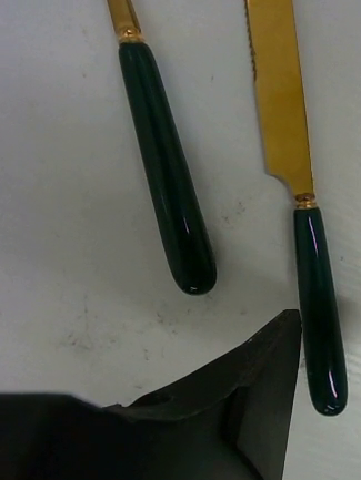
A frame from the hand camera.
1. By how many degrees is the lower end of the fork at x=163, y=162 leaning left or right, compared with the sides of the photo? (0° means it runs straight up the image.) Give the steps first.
Ends: lower x=199, y=295; upper x=120, y=0
Result: right by 15°
